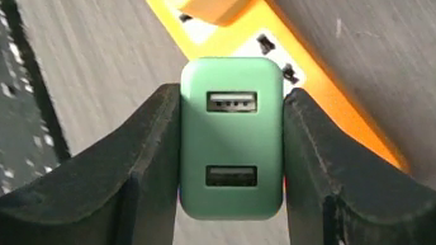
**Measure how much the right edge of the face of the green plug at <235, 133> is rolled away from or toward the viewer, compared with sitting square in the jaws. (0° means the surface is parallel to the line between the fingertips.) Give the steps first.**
Normal (right, down, forward): (-0.02, 0.12, -0.99)
Line between the fingertips: (1.00, 0.00, -0.04)
Result: 1 degree away

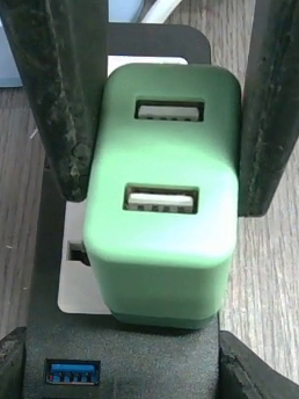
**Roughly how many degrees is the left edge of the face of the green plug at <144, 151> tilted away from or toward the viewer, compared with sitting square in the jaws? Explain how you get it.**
Normal (right, down, forward): (-0.04, -0.45, -0.89)
Line between the fingertips: (1.00, 0.00, 0.04)
Result: 4 degrees away

